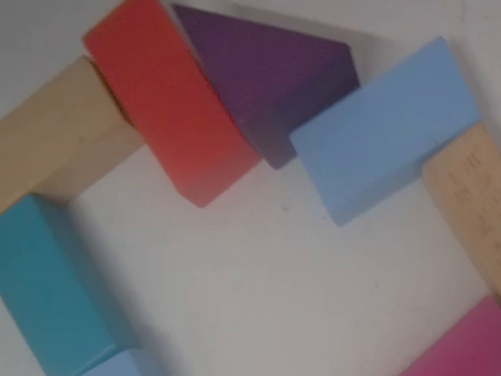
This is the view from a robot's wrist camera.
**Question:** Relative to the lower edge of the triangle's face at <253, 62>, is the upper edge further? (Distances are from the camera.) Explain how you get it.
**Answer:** Normal (right, down, forward): [-0.29, -0.30, -0.91]
Result: yes

